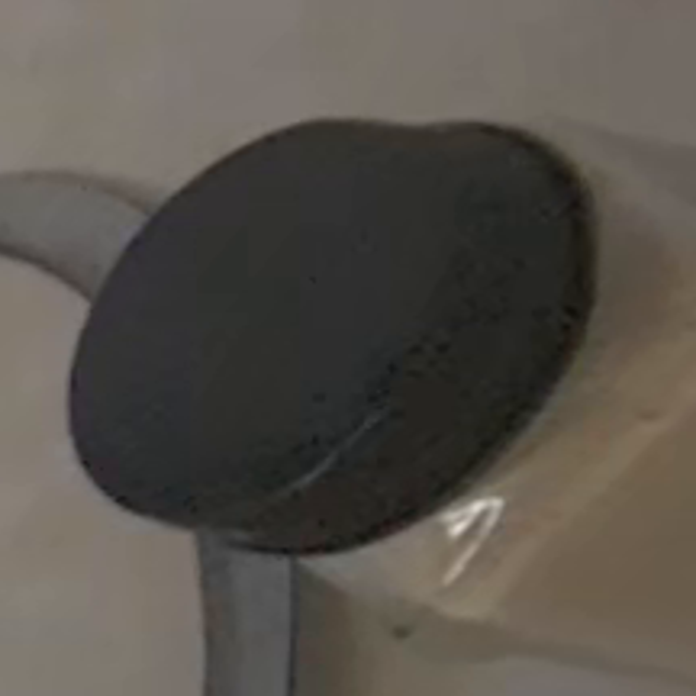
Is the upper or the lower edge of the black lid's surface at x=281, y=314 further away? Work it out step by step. Normal (right, down, forward): (-0.61, -0.27, -0.74)
Result: the upper edge
